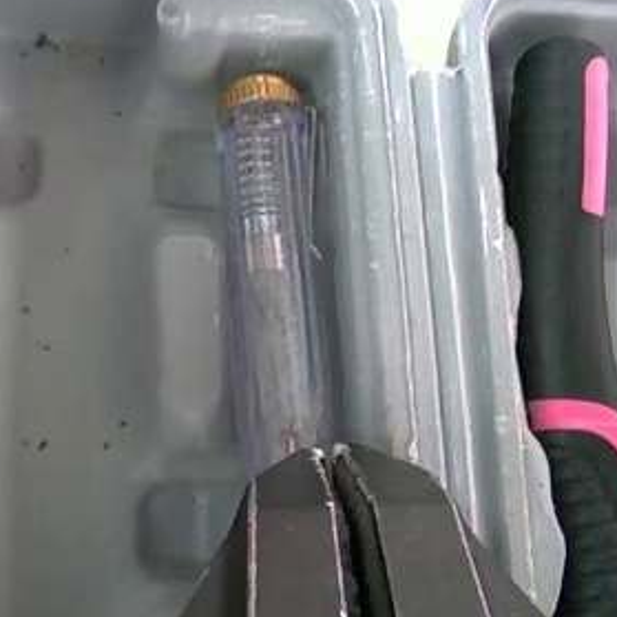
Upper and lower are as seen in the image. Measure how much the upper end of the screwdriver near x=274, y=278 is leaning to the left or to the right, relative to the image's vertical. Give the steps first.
Ends: upper x=262, y=74; lower x=285, y=468
Result: 3° to the left
